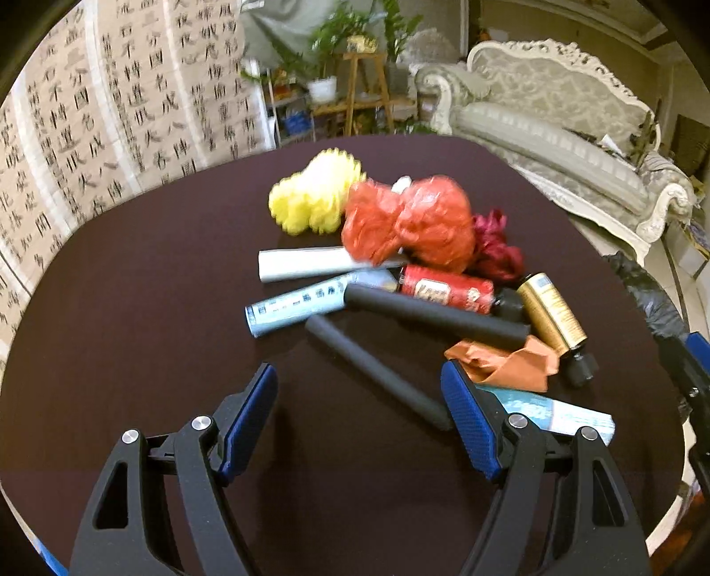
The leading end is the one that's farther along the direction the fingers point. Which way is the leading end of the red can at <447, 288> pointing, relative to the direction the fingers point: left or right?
Left

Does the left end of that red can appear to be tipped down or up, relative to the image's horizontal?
Up

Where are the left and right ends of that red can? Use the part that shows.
<399, 277> and <493, 301>

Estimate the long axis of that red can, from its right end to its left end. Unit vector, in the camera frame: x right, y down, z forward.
(-0.94, -0.23, 0.23)

